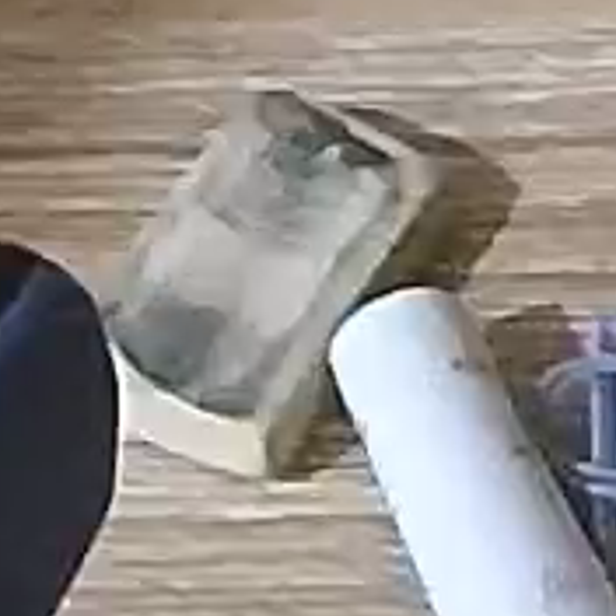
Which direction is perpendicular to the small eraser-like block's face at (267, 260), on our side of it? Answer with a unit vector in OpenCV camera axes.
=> [-0.12, -0.57, -0.81]
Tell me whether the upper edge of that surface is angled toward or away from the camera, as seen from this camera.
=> away
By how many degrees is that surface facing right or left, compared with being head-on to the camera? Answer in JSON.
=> {"direction": "left", "degrees": 9}
